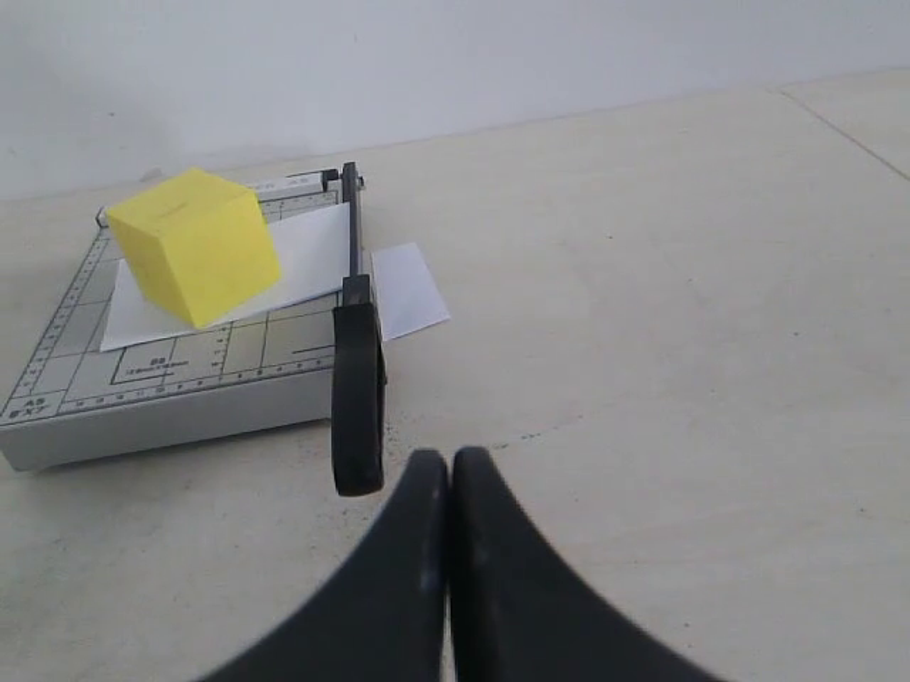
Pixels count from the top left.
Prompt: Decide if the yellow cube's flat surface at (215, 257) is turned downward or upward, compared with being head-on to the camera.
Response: Down

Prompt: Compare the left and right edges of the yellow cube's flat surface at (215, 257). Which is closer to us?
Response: Left

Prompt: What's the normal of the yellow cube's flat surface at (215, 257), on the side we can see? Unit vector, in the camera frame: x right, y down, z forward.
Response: x=0.75, y=0.36, z=-0.56

